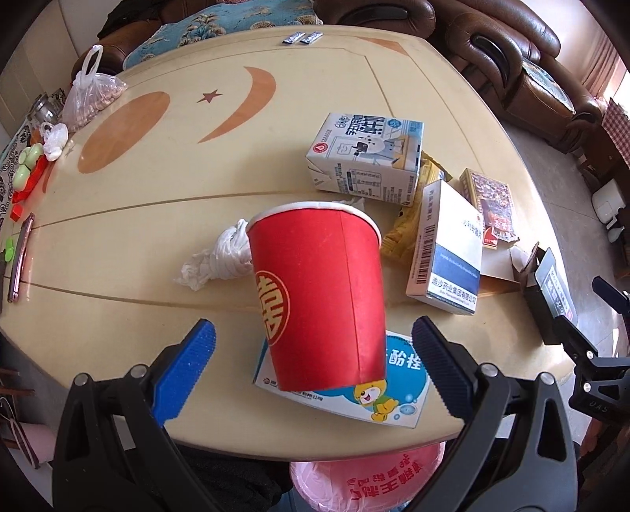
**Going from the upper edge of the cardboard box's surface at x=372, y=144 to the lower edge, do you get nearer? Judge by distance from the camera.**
yes

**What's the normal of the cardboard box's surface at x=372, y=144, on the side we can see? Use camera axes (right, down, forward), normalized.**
x=-0.20, y=-0.41, z=-0.89

